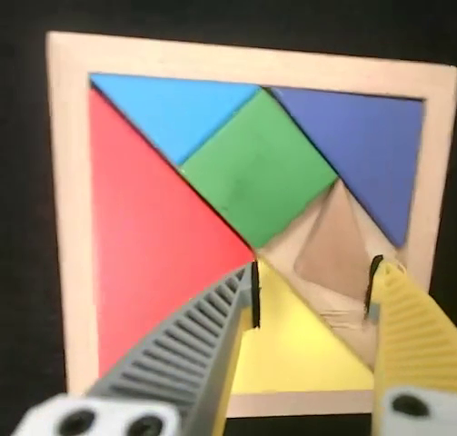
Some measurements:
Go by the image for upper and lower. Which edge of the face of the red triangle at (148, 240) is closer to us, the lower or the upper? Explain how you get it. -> Normal (right, down, forward): (-0.01, 0.20, -0.98)
Result: the upper edge
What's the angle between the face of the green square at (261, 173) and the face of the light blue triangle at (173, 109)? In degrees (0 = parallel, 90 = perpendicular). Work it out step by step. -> Normal (right, down, forward): (-0.01, 0.19, -0.98)
Other normal: (-0.01, 0.16, -0.99)
Result: 1 degree
